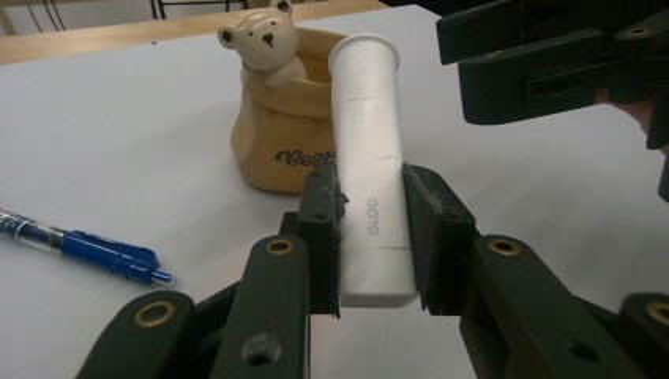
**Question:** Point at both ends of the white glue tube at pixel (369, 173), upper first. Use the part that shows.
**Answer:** (357, 35) and (381, 307)

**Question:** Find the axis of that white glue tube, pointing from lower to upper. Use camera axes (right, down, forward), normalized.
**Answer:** x=-0.03, y=-0.88, z=0.47

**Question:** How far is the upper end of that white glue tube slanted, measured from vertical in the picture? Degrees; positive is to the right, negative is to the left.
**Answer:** -5

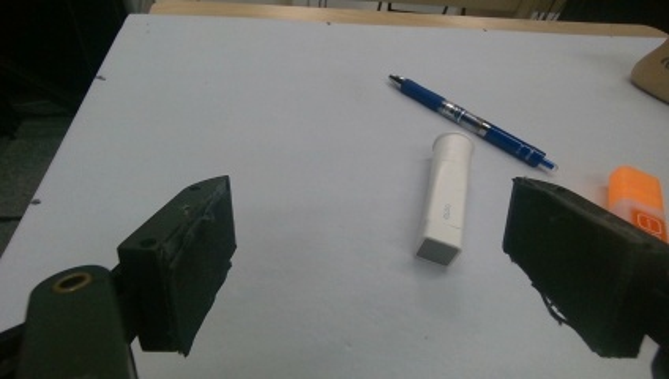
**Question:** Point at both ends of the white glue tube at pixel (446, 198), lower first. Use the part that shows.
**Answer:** (437, 263) and (456, 133)

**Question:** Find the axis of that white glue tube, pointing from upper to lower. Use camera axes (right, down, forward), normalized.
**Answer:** x=-0.32, y=0.69, z=-0.65

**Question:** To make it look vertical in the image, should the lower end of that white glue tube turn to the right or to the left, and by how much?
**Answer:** turn it right by 8 degrees

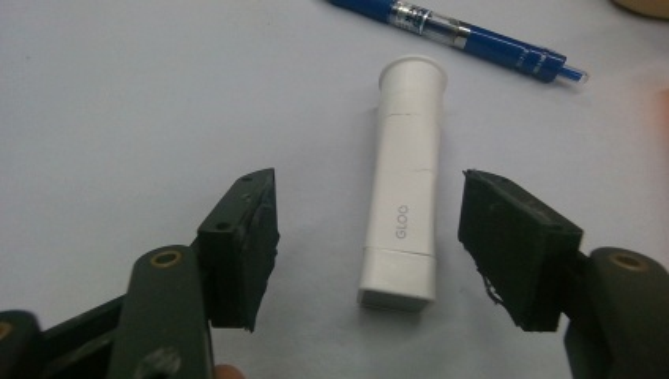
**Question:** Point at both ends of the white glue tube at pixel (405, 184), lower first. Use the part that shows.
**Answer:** (393, 310) and (418, 56)

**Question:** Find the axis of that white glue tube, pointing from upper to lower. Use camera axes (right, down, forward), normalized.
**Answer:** x=-0.19, y=0.84, z=-0.51

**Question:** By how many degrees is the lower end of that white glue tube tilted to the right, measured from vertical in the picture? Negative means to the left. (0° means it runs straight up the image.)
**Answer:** -6

